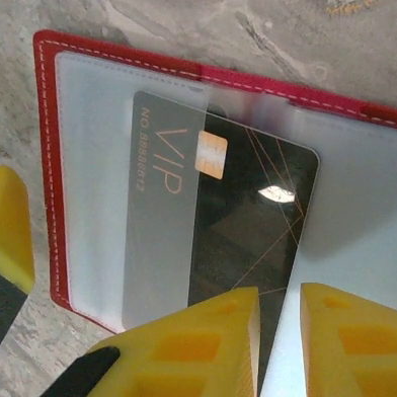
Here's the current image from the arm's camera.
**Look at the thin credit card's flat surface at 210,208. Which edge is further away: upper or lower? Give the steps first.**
Normal (right, down, forward): x=-0.57, y=0.34, z=-0.75
Result: Lower

